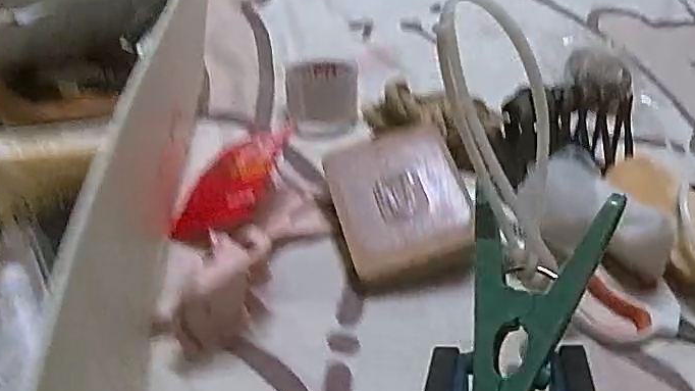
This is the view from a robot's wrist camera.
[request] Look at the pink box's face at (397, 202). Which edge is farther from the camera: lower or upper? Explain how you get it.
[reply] Normal (right, down, forward): (-0.15, -0.50, -0.85)
Result: Upper.
